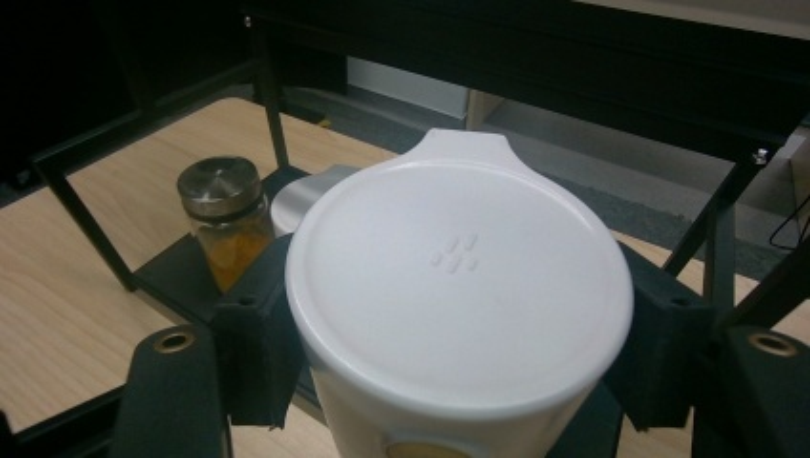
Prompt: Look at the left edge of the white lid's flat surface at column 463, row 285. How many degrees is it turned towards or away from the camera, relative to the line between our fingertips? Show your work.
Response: Normal (right, down, forward): (0.04, -0.68, -0.73)
Line between the fingertips: (1.00, 0.01, 0.01)
Result: Towards by 2°

